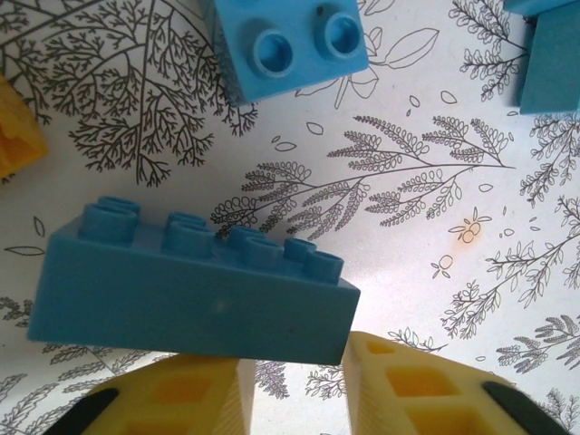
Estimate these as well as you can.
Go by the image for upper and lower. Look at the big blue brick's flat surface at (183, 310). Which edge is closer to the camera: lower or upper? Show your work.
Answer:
Normal (right, down, forward): [0.33, 0.23, -0.91]
Result: The upper edge
